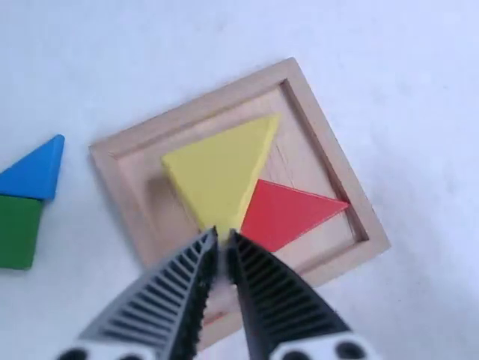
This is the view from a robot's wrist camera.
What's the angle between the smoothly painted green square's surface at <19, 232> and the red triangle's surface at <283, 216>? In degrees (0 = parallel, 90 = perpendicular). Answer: 3 deg.
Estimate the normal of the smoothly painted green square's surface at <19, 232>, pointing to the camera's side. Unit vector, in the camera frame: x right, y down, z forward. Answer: [0.09, -0.08, -0.99]
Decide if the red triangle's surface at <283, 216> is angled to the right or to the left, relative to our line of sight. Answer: To the right.
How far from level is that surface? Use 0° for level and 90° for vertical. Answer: 3 deg.
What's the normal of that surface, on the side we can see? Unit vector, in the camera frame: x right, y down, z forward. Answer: [0.10, -0.14, -0.98]
